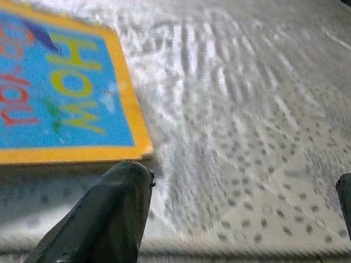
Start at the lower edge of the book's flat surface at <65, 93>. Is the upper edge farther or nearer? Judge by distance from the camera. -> farther
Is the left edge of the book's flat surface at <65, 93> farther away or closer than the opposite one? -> closer
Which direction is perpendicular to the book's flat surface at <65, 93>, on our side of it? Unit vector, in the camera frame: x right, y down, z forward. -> (0.49, -0.57, -0.67)
